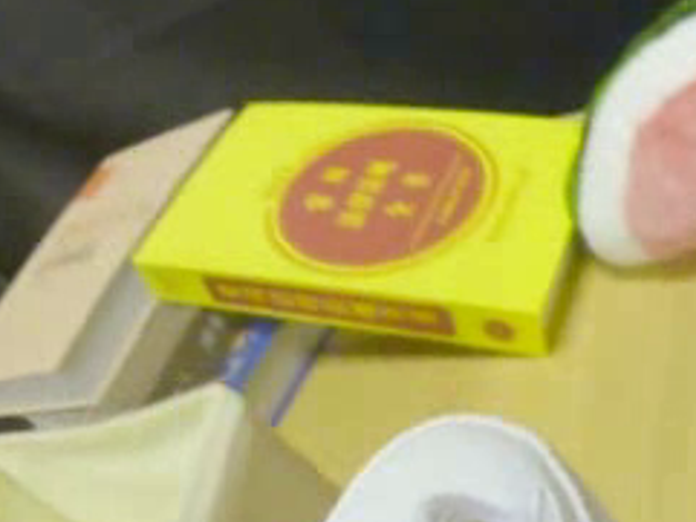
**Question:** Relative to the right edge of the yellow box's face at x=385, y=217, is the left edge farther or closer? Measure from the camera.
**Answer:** Farther.

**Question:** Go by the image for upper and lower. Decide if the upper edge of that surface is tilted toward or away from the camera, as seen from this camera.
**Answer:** Away.

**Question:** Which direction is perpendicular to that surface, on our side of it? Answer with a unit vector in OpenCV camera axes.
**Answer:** (-0.27, -0.64, -0.72)

